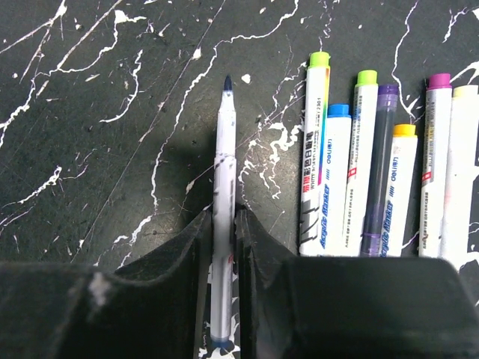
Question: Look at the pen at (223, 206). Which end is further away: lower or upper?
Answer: The lower end

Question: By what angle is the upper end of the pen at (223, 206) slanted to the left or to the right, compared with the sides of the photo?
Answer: 2° to the right

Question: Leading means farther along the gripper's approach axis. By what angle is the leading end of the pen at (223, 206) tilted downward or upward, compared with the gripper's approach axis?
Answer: 45° upward

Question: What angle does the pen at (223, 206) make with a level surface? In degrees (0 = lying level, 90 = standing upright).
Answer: 1°

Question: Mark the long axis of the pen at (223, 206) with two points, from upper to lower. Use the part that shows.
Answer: (228, 75) and (219, 346)

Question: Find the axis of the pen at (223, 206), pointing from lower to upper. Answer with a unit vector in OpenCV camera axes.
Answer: [0.04, -1.00, -0.09]

